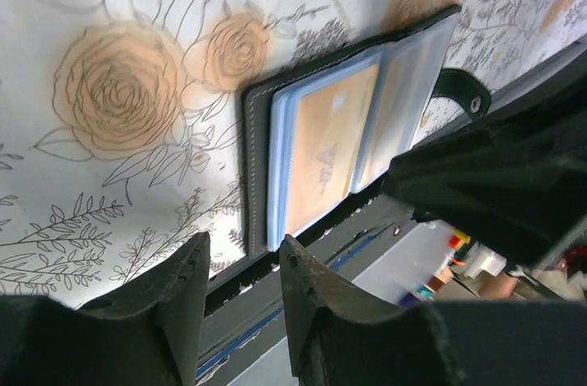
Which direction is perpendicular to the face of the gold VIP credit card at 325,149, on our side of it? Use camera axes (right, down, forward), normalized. [0.70, 0.52, -0.49]
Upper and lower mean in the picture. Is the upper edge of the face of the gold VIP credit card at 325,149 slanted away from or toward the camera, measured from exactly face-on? toward
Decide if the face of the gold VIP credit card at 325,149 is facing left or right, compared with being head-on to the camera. right
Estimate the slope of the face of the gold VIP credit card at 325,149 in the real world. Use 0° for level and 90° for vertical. 1°
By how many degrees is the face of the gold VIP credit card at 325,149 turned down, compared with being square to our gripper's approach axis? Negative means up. -7
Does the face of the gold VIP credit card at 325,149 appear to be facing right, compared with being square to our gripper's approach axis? yes
